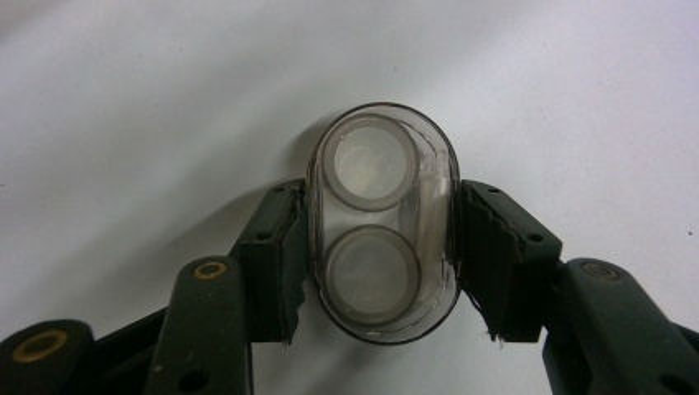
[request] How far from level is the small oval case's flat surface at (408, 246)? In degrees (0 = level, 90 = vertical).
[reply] 3 degrees.
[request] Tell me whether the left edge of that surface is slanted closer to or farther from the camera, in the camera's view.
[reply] Closer to the camera.
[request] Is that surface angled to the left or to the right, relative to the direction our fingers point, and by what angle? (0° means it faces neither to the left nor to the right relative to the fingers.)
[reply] 8 degrees to the right.
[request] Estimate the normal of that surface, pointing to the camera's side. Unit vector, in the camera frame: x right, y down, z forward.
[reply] x=0.13, y=-0.04, z=-0.99
